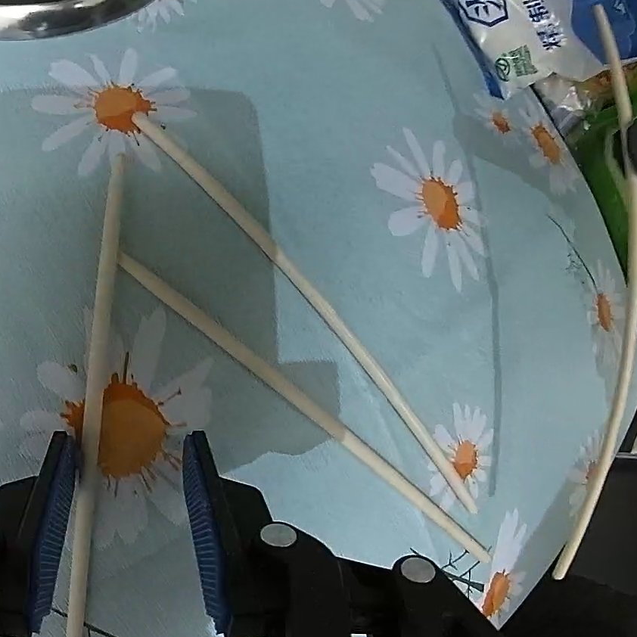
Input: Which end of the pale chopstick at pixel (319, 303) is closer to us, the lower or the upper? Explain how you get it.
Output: Ends: lower (475, 514); upper (135, 114)
Axis, upper to lower (right, down, forward): [0.64, 0.73, 0.22]
Result: The upper end.
